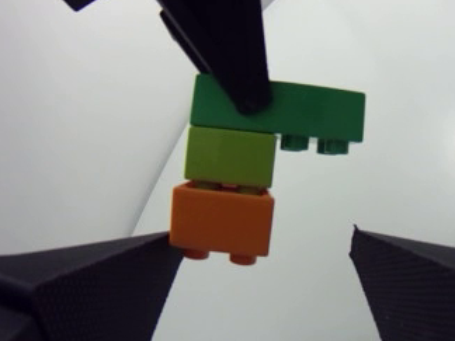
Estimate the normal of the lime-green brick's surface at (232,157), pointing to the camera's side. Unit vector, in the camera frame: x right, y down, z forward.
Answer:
x=-0.06, y=0.02, z=-1.00
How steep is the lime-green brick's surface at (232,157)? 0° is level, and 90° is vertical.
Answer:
60°
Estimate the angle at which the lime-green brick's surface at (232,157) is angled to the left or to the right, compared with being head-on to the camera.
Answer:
2° left
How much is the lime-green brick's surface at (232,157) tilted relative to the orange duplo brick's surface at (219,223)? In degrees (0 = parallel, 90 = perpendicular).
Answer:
1°
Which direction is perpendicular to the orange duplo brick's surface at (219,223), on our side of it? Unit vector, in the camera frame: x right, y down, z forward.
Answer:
x=-0.08, y=0.02, z=-1.00
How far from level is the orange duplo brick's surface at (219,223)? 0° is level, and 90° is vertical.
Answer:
60°
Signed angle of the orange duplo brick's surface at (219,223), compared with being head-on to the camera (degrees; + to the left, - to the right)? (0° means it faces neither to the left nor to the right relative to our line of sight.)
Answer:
6
